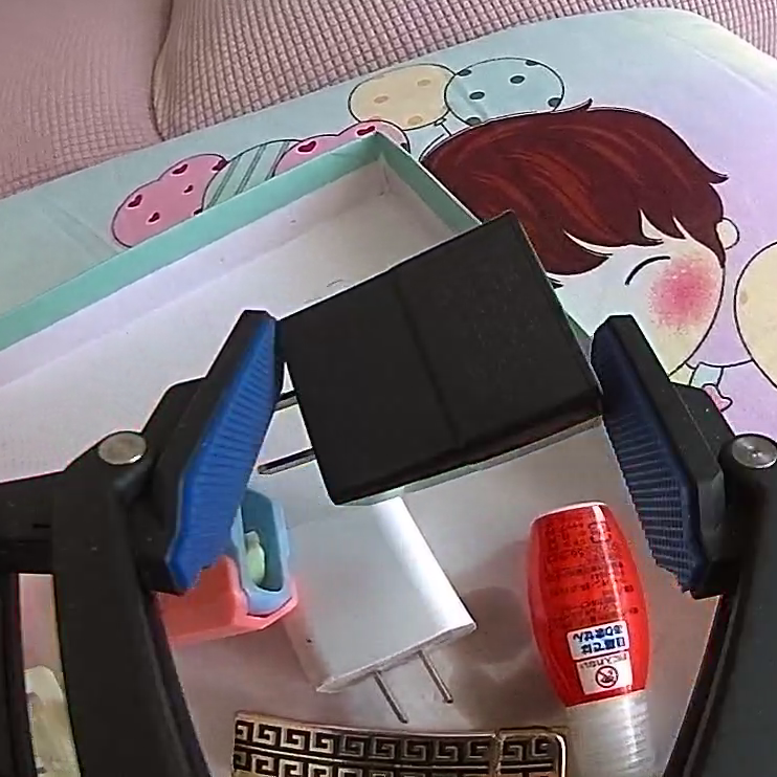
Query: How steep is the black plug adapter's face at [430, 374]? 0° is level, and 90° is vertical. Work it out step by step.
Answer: Normal (right, down, forward): (-0.22, -0.22, -0.95)
Up: (-0.21, -0.50, -0.84)
Result: 17°
